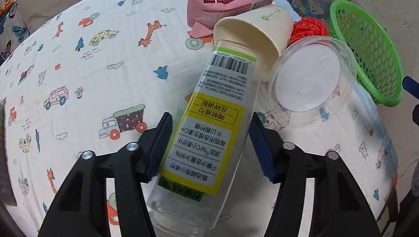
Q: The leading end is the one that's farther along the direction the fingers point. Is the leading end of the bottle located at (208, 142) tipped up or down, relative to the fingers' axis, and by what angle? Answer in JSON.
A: {"direction": "up", "degrees": 41}
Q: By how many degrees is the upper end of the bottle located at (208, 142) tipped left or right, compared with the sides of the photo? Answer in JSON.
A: {"direction": "right", "degrees": 21}
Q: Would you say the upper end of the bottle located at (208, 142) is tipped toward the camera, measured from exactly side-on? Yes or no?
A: no
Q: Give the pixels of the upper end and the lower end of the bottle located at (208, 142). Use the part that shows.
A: (242, 44) and (168, 233)
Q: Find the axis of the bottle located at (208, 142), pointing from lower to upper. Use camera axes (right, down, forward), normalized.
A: [0.35, -0.89, 0.30]
